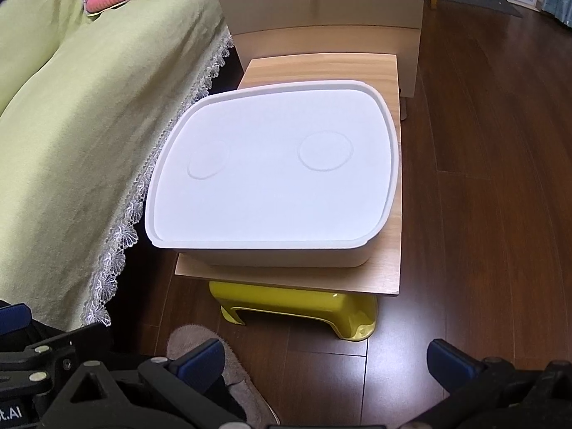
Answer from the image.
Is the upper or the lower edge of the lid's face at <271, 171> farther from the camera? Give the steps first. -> Normal (right, down, forward): (-0.23, -0.45, -0.86)
Result: The upper edge.
